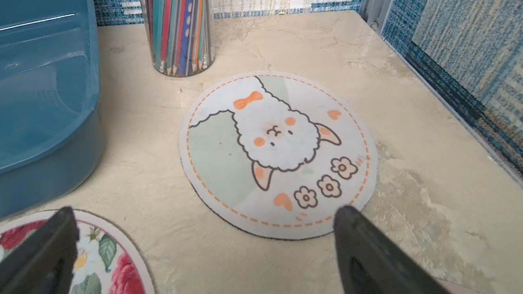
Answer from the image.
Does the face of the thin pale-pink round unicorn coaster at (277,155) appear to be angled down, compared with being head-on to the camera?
Nope

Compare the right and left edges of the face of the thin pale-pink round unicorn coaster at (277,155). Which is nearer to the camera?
Left

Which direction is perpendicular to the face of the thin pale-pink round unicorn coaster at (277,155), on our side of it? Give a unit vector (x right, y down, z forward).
[0.09, -0.62, -0.78]

